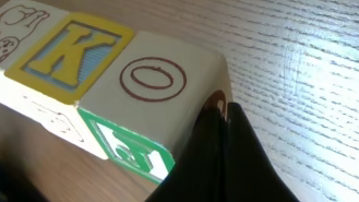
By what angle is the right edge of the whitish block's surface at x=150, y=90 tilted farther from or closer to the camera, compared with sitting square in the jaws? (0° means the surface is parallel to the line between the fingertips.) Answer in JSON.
{"direction": "closer", "degrees": 7}
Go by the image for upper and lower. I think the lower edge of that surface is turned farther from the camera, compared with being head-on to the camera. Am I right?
no
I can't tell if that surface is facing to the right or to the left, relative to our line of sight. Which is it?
left
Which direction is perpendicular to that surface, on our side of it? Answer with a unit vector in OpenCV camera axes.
[-0.18, -0.55, -0.81]
